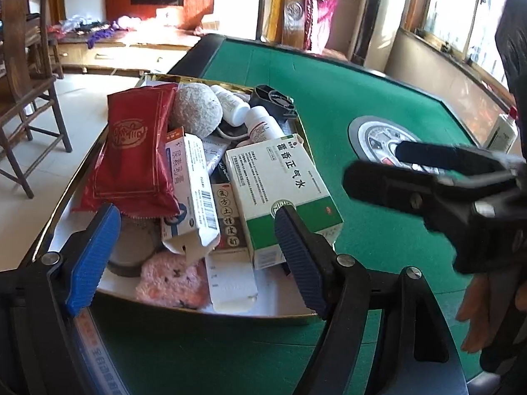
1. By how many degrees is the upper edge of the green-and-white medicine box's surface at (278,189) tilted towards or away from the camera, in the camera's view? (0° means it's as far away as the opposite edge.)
away by 37°
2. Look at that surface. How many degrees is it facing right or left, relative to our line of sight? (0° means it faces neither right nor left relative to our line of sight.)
right by 4°
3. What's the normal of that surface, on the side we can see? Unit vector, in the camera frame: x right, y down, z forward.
x=0.01, y=-0.57, z=-0.82
